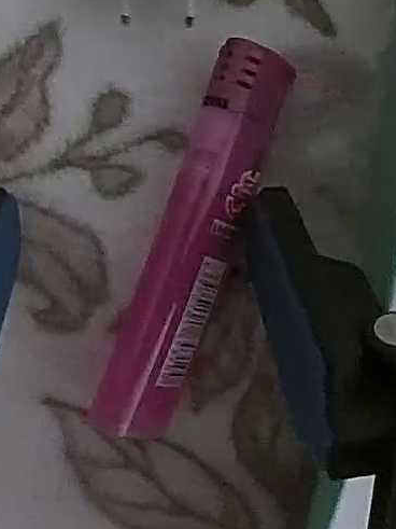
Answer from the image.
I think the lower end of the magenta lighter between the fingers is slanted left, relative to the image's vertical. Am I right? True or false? true
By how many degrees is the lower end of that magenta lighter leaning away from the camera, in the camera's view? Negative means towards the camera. 1
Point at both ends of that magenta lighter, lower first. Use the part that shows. (120,437) and (259,44)
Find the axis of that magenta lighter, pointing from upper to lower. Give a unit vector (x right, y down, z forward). [-0.32, 0.94, 0.05]
